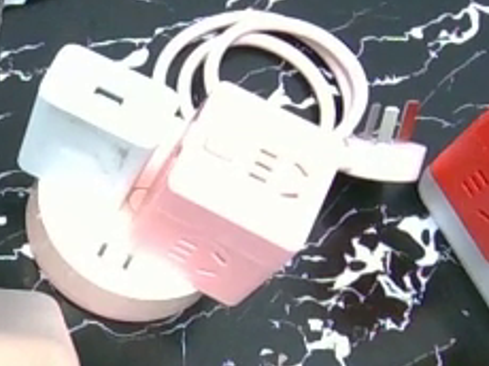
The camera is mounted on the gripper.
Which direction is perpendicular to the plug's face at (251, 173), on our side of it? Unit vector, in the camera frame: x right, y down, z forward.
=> x=0.40, y=-0.47, z=-0.78
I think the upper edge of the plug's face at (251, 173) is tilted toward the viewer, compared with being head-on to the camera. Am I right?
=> no
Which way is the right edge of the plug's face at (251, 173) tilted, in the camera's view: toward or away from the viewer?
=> away
